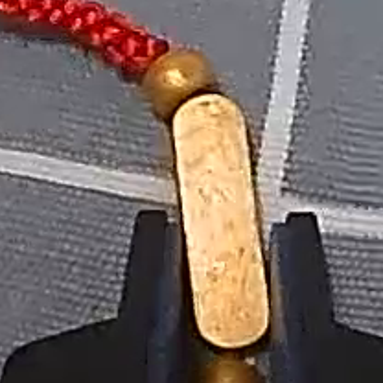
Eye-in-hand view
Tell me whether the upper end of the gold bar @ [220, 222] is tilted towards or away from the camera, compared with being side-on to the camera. away from the camera
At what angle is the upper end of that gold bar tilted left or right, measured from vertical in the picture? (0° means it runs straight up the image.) left by 7 deg
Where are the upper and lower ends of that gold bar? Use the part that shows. [205, 93] and [235, 351]
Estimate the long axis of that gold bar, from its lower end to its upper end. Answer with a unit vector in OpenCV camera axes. (-0.09, -0.91, 0.41)
